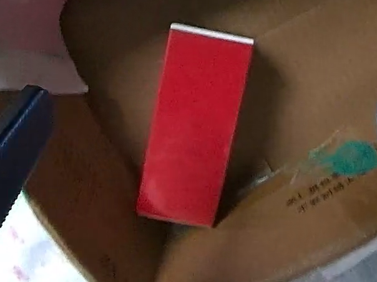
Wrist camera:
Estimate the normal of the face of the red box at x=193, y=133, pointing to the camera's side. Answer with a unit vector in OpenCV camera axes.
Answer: [-0.02, 0.30, -0.95]
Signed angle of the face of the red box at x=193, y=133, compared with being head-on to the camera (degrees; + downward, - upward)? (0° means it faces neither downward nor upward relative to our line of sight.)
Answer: 17
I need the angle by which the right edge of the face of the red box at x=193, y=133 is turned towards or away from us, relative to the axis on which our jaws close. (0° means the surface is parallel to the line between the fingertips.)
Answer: 3 deg away
